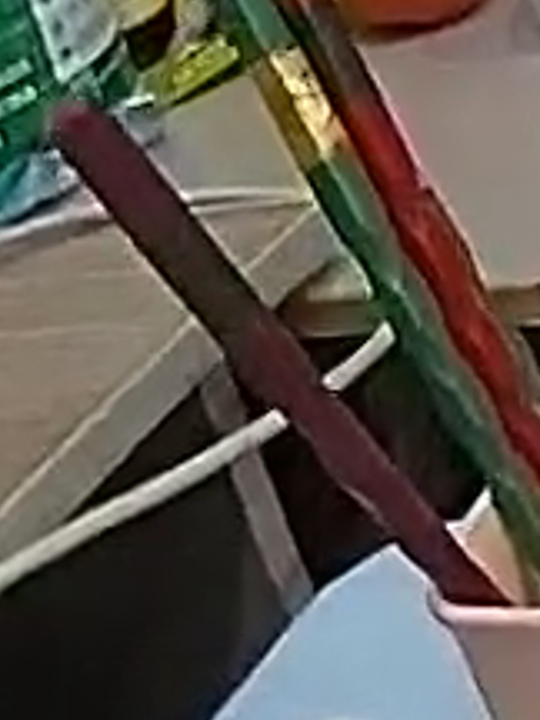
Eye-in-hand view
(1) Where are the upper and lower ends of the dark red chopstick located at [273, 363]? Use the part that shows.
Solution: [66, 107] and [490, 615]
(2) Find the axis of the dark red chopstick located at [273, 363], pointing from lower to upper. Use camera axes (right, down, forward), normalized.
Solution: (-0.58, -0.66, -0.48)
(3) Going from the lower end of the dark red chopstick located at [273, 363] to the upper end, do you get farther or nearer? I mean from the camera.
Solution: Nearer.
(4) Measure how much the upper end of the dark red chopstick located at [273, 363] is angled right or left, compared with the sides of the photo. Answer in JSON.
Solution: {"direction": "left", "degrees": 40}
